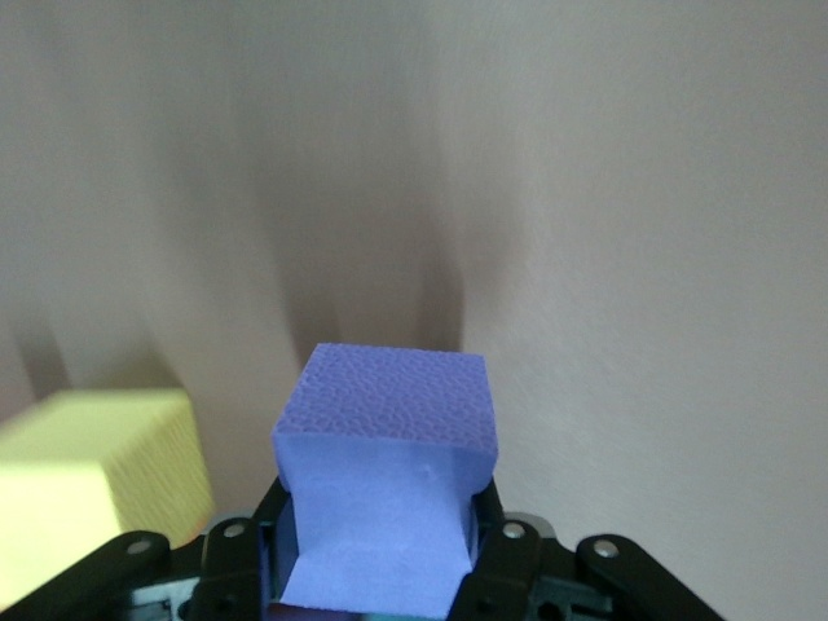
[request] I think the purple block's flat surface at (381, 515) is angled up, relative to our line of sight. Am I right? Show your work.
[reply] Normal (right, down, forward): x=-0.04, y=0.38, z=-0.93
Result: No
